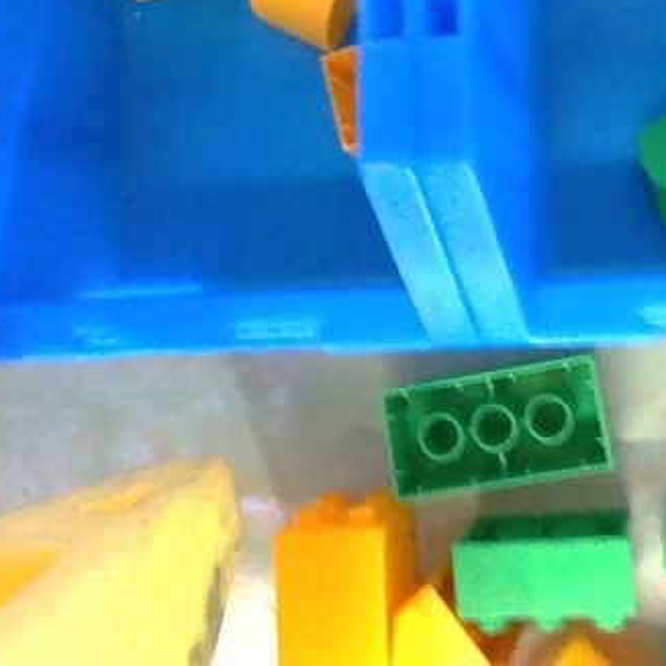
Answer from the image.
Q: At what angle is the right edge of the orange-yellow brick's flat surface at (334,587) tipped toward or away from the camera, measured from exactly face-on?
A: Toward by 22 degrees
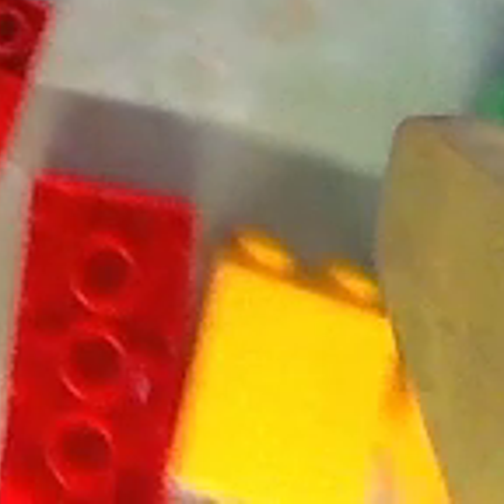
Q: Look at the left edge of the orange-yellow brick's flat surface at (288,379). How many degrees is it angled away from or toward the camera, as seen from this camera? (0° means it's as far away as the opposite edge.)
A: Toward by 5 degrees
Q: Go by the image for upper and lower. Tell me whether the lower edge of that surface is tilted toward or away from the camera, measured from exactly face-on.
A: Away
